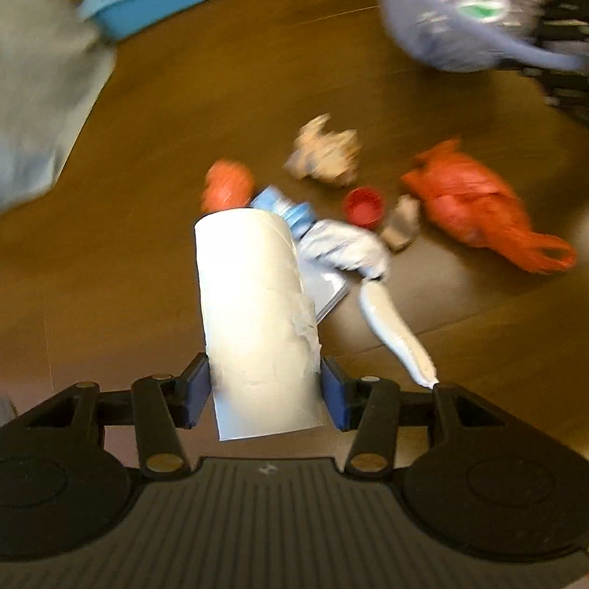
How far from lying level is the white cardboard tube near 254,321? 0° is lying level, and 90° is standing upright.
3 degrees.
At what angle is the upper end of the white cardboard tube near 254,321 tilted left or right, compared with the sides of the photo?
Left by 8 degrees.
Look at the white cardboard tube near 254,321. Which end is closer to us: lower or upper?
Lower.
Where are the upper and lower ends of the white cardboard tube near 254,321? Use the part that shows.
240,208 and 270,434
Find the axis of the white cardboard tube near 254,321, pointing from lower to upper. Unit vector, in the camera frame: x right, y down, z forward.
[-0.16, -0.96, 0.24]
